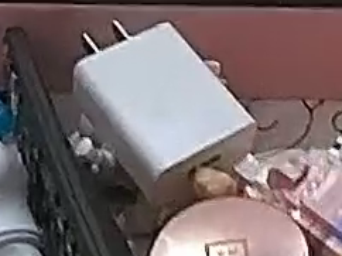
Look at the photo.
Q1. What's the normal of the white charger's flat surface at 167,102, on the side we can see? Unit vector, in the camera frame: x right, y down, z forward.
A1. [0.07, -0.57, -0.82]

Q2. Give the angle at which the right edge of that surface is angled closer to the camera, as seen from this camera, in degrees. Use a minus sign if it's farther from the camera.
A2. -5

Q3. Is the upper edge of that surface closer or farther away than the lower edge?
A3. Farther away

